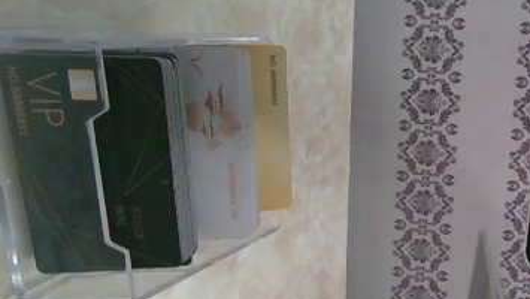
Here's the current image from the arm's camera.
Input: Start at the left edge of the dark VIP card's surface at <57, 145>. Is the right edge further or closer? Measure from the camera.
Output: Closer
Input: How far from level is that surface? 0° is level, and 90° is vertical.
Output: 75°
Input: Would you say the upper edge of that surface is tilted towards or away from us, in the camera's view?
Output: Towards
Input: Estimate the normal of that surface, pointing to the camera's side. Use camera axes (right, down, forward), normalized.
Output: [-0.19, 0.18, -0.96]
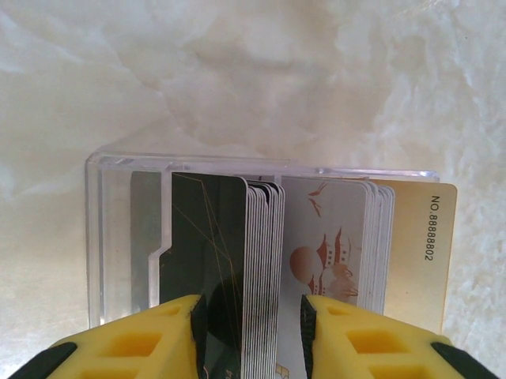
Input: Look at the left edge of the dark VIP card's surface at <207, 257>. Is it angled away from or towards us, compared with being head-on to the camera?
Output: Away
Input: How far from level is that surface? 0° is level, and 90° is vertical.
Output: 64°
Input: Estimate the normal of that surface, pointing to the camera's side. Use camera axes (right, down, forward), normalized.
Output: [-0.56, 0.08, -0.82]
